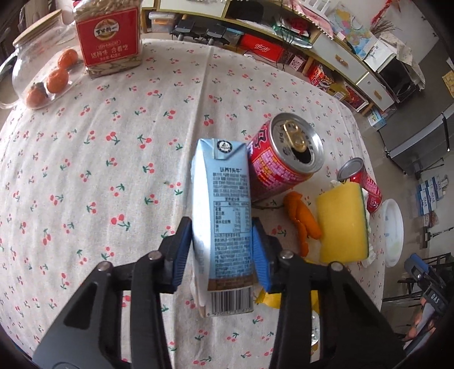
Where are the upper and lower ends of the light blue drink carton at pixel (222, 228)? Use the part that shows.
(220, 138) and (223, 317)

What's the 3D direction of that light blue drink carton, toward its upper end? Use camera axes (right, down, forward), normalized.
(-0.03, -0.97, 0.26)

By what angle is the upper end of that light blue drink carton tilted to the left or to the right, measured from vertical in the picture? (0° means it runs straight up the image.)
1 degree left

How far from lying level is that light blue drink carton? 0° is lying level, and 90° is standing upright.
3 degrees

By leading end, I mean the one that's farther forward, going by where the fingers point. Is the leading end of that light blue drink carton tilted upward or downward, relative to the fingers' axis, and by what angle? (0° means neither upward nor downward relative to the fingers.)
58 degrees up

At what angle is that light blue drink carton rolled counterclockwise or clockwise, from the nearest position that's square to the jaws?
1 degree CCW

